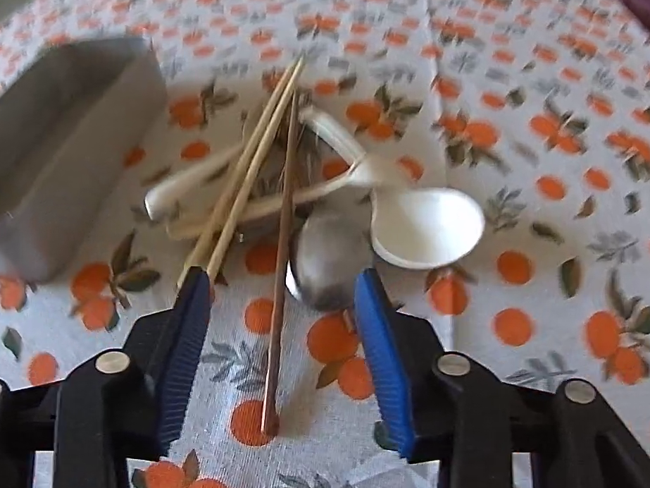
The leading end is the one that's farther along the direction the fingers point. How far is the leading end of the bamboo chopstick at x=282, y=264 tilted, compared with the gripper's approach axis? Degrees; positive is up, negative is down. 34
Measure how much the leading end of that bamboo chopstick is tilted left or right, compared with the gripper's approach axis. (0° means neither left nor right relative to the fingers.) 5 deg right
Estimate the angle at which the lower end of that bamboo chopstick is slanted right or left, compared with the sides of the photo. 5 deg left
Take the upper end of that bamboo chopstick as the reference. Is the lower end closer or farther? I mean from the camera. Closer
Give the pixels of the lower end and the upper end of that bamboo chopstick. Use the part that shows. x=266, y=436 and x=296, y=90
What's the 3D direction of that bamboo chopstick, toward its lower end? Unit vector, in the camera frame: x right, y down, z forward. [-0.02, 0.85, -0.53]
